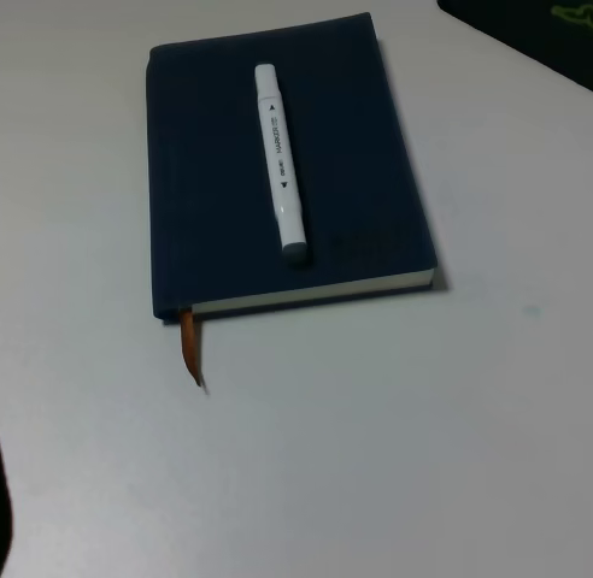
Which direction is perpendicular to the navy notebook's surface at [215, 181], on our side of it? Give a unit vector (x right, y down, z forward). x=-0.05, y=-0.54, z=-0.84
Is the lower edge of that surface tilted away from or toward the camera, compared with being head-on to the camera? Toward the camera.
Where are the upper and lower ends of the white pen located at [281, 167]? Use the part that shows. [263, 64] and [297, 264]
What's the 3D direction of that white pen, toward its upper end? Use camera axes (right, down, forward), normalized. x=-0.13, y=-0.82, z=0.56
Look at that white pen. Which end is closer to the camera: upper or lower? The lower end.
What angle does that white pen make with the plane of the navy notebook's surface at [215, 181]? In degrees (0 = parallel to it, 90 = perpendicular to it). 1°.
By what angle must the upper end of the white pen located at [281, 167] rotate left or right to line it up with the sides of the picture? Turn it right by 9°.
